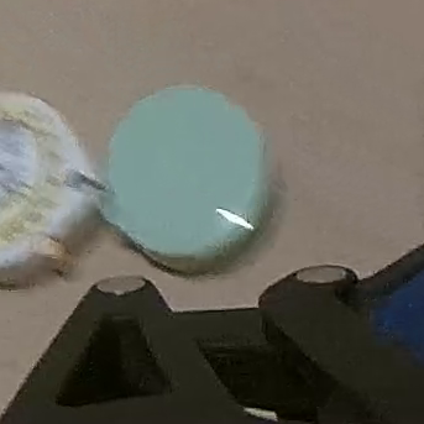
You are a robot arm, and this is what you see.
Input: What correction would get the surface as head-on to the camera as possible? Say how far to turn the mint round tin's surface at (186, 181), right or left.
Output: turn it 19 degrees right
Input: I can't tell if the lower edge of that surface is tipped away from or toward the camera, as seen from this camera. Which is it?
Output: toward
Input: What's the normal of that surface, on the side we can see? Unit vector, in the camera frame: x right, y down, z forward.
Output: (-0.27, -0.38, -0.88)
